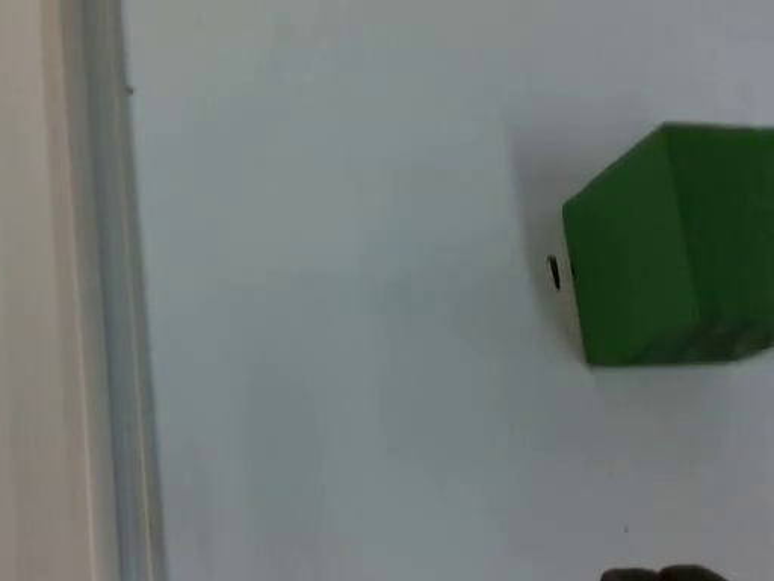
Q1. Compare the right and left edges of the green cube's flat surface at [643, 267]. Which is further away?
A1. Left

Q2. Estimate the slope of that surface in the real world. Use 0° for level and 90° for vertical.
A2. 88°

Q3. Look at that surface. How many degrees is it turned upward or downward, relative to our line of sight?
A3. 3° down

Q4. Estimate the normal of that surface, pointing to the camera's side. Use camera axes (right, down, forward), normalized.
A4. (-0.95, 0.04, -0.30)

